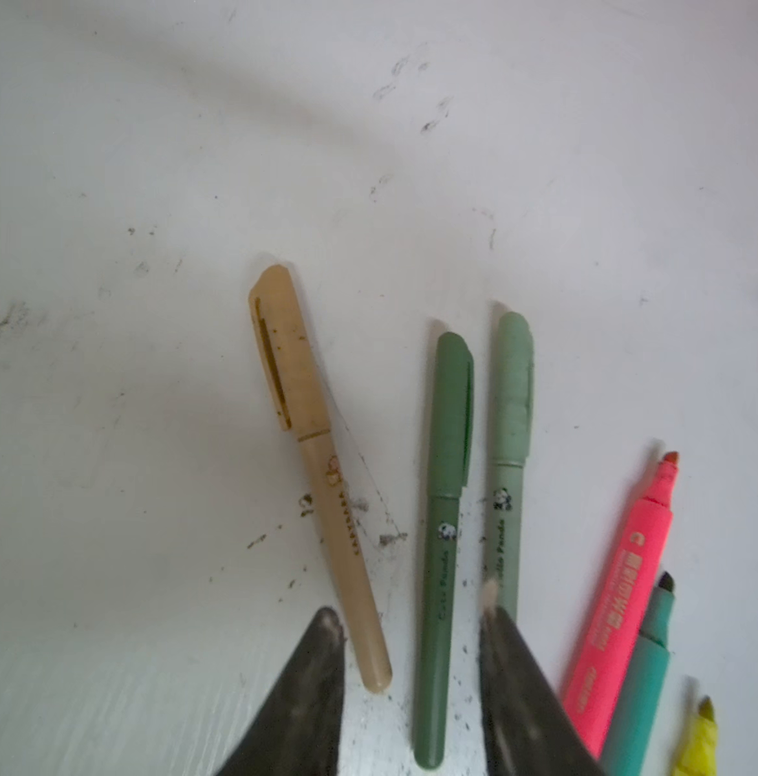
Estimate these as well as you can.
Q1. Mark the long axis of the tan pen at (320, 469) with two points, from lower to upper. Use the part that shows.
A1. (383, 690) and (263, 267)

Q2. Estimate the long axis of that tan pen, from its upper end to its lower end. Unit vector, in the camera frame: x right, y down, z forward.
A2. [0.30, 0.94, -0.14]

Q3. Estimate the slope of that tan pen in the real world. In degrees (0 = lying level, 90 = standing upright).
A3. 0°.

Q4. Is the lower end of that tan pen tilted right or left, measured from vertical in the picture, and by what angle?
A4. Right by 16°.

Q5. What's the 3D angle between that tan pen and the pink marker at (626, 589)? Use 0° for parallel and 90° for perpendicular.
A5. 50°.

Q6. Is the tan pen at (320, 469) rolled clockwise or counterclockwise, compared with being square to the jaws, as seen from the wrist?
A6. Counterclockwise.

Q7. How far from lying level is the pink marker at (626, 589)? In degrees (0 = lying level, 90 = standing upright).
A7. 0°.

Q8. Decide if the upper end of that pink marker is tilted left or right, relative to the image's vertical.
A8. Right.

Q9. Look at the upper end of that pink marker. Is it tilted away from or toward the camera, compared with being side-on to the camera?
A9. Away.

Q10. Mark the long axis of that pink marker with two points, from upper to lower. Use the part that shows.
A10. (672, 451) and (576, 744)

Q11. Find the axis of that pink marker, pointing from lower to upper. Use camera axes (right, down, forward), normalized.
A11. [0.51, -0.81, 0.27]

